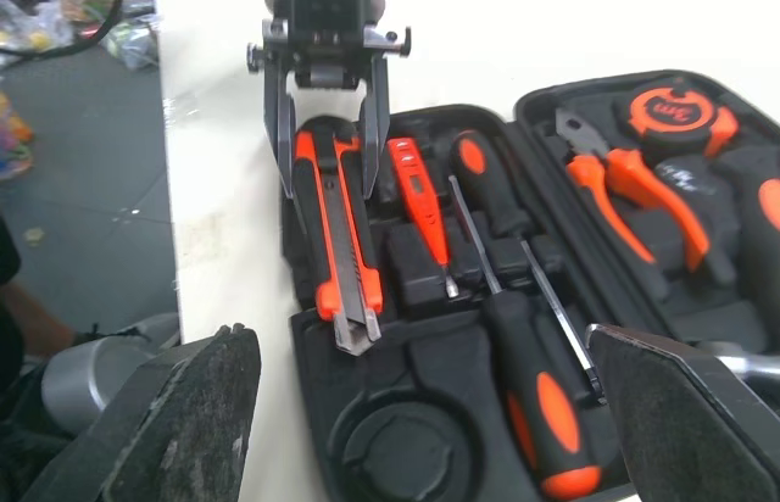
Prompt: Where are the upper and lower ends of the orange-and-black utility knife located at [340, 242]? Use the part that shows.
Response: [318, 123] and [361, 354]

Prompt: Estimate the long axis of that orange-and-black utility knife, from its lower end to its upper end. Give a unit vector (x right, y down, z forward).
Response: [-0.20, -0.79, 0.58]

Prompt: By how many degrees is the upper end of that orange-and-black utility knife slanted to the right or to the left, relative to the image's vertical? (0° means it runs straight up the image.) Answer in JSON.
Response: {"direction": "left", "degrees": 11}

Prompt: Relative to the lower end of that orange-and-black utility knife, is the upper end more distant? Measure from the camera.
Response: yes

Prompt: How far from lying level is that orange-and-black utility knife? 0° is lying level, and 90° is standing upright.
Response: 8 deg

